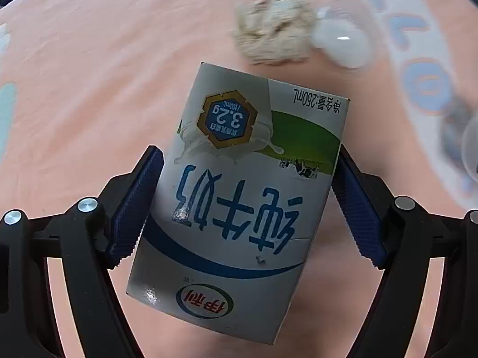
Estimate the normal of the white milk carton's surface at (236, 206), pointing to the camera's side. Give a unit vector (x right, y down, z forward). [-0.07, -0.04, -1.00]
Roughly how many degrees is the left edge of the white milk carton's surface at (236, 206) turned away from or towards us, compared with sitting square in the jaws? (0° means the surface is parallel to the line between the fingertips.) away from us by 4°
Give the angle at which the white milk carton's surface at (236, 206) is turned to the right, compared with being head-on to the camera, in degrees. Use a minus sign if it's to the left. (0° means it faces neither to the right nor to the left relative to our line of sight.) -4
